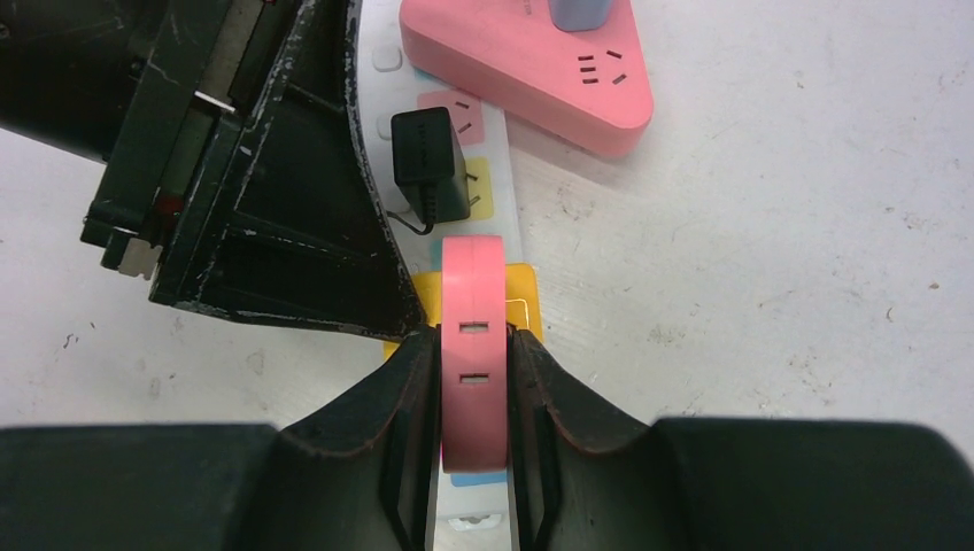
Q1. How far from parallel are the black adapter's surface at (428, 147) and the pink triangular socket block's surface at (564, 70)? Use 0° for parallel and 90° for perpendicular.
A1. 5°

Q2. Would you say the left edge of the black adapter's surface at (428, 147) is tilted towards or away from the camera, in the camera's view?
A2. away

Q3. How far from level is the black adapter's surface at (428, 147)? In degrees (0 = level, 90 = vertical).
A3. 2°

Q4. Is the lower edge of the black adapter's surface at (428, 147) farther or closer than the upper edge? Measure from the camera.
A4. closer

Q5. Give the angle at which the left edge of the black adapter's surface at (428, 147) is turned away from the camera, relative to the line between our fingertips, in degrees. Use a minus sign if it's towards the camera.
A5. 5

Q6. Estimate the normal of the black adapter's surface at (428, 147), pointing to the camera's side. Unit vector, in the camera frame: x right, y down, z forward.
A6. x=-0.08, y=-0.22, z=-0.97

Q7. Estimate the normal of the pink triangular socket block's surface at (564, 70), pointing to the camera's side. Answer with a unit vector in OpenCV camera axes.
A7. x=0.01, y=-0.25, z=-0.97

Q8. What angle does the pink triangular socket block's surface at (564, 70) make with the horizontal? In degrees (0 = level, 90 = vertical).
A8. 4°

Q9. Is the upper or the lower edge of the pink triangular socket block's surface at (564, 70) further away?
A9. the upper edge

